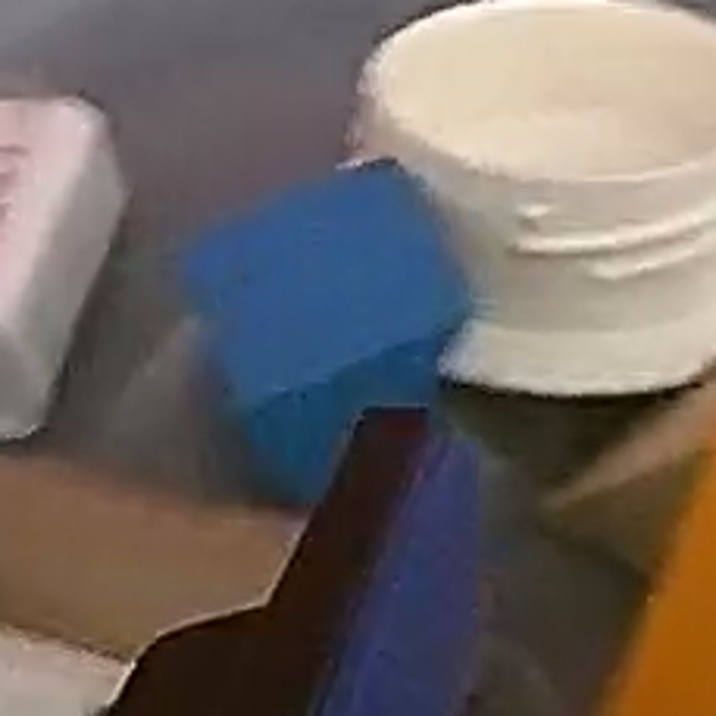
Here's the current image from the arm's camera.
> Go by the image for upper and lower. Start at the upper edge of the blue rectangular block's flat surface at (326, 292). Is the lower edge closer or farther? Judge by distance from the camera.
Closer.
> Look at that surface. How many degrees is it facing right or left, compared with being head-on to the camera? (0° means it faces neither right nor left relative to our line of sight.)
0°.
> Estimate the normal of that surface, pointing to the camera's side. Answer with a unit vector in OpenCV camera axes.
(0.00, -0.59, -0.81)
